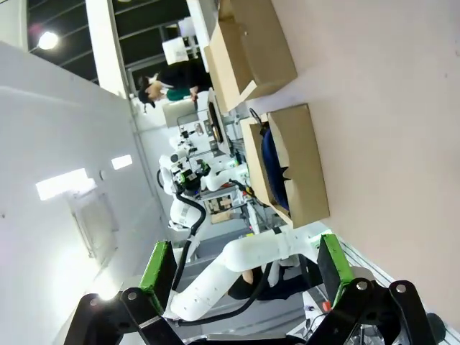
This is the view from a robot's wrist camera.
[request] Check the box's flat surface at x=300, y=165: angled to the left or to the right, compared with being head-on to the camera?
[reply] right
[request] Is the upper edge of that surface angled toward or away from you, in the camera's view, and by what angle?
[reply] 8 deg toward
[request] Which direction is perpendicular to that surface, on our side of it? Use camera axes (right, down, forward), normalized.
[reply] (0.14, 0.15, -0.98)
